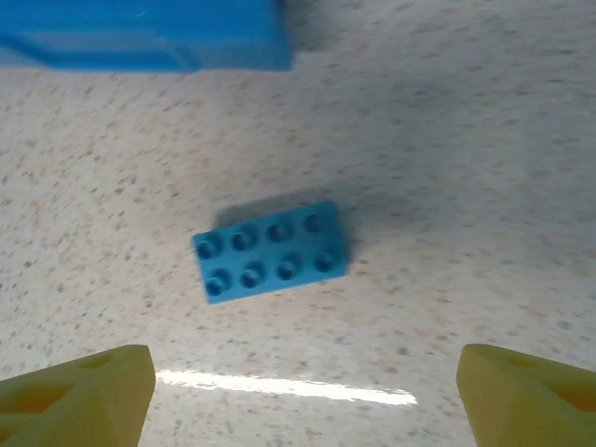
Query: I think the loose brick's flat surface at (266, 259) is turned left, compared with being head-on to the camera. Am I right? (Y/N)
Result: Y
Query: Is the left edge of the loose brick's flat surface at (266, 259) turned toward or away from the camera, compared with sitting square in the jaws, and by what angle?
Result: 11 degrees away from the camera
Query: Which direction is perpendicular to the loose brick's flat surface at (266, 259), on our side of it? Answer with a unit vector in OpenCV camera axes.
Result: x=-0.21, y=0.03, z=-0.98
